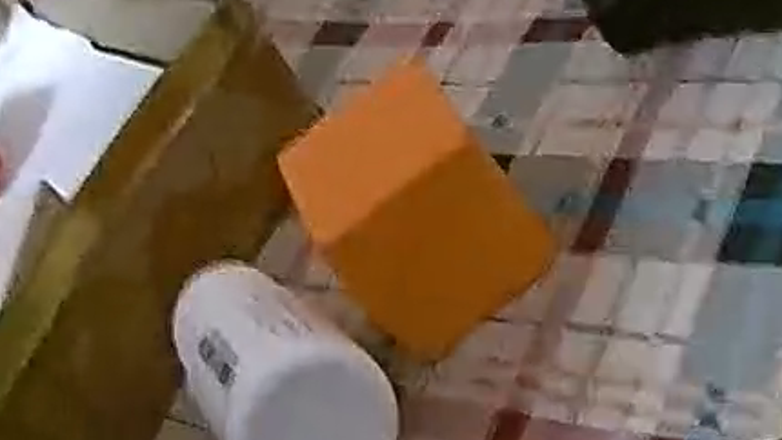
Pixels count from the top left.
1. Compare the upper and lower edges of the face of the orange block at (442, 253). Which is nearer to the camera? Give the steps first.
Normal (right, down, forward): [0.22, 0.51, -0.83]
Result: The upper edge
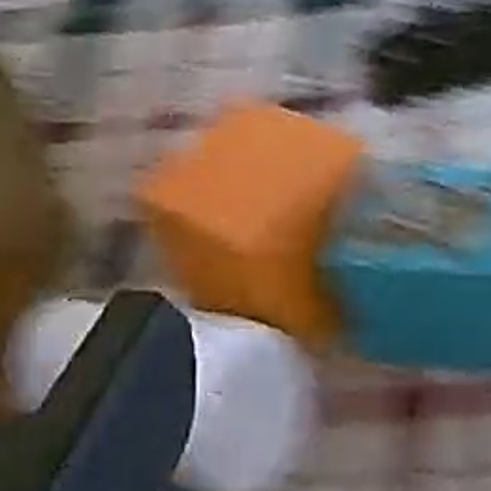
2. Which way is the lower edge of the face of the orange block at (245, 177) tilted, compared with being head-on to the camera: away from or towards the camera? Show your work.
Normal (right, down, forward): [-0.29, -0.69, -0.66]
Result: Towards the camera
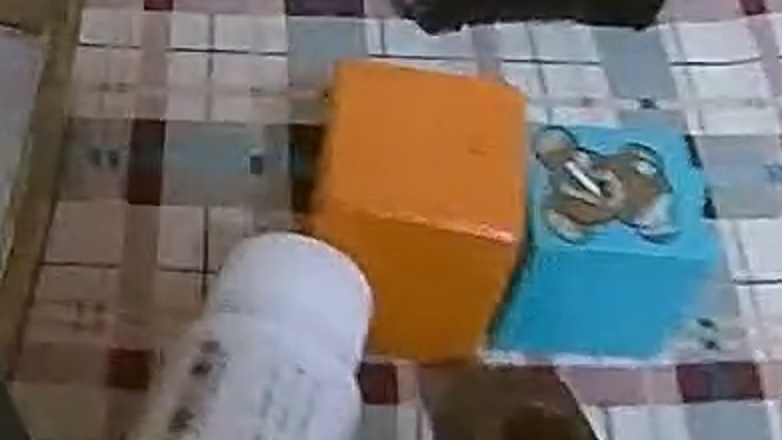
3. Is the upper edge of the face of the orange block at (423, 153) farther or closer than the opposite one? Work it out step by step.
Normal (right, down, forward): [0.22, -0.60, -0.77]
Result: Farther
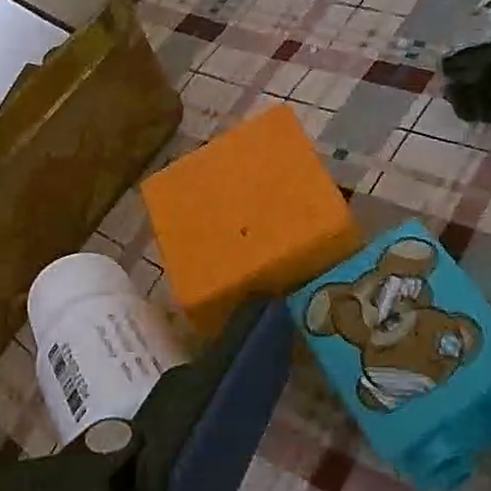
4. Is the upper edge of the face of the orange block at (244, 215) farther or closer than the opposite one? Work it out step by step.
Normal (right, down, forward): [-0.37, -0.48, -0.79]
Result: Farther
